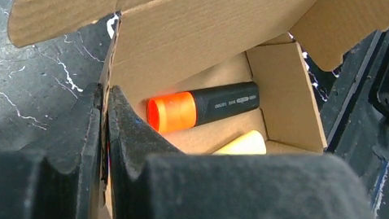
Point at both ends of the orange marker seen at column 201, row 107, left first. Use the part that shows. column 147, row 120 and column 259, row 92
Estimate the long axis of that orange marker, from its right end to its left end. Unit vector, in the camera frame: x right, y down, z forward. x=-0.75, y=0.20, z=-0.63
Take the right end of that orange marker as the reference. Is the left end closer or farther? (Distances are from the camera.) closer
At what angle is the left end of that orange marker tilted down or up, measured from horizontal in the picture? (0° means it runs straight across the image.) down by 14 degrees
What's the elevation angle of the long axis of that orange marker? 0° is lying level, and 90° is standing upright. 2 degrees
